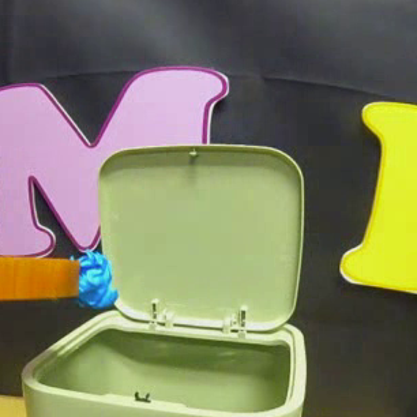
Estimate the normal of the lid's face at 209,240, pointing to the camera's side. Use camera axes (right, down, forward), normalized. [-0.19, 0.12, -0.98]
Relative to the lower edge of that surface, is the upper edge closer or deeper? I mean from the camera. closer
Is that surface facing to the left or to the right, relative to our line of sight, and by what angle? left by 11°
